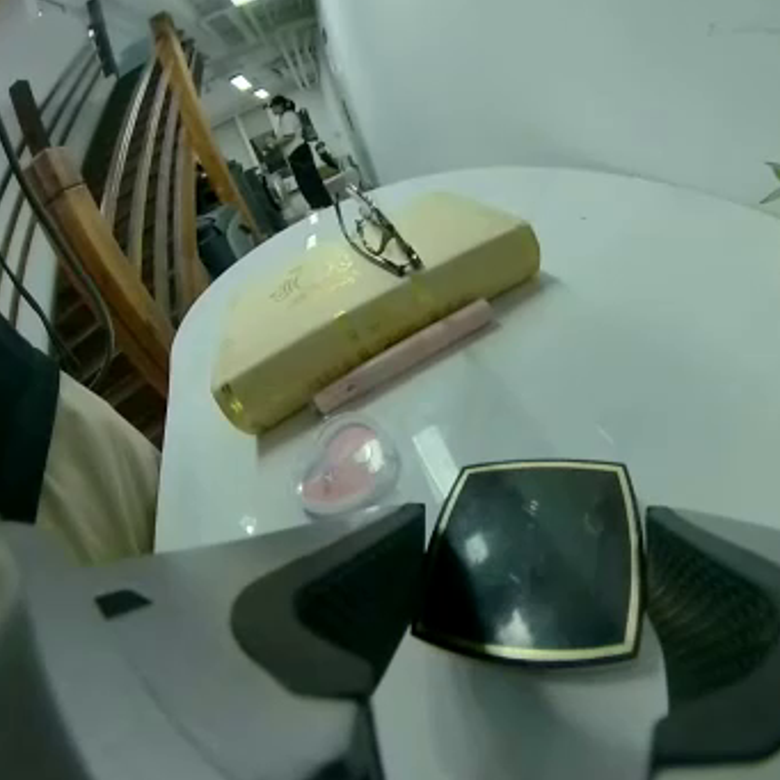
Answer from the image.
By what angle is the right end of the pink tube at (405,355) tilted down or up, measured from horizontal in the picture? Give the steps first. Ends: right (491,307); left (315,406)
Result: 29 degrees up
